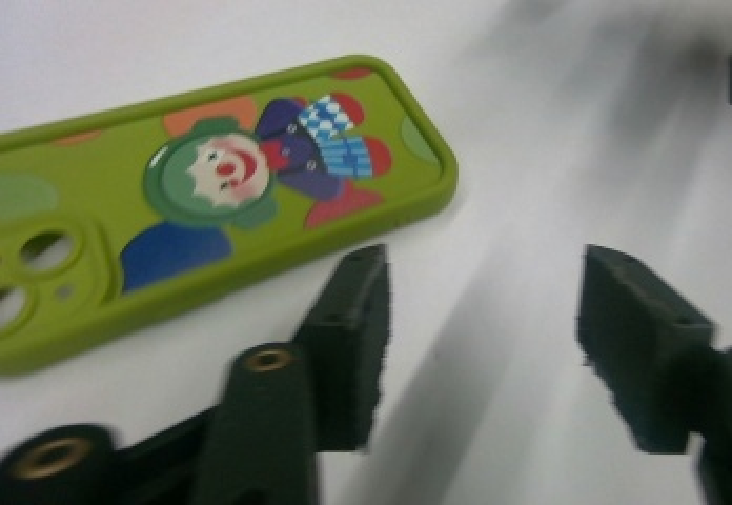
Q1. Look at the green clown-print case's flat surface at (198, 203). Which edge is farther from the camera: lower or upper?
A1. upper

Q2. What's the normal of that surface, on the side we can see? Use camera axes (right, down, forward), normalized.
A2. (0.00, -0.50, -0.87)

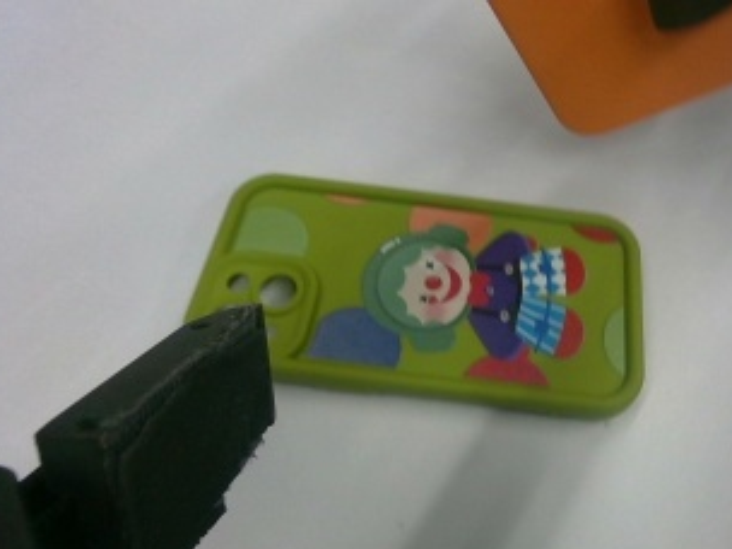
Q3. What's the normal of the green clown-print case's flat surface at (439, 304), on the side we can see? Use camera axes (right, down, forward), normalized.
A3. (-0.13, -0.46, -0.88)

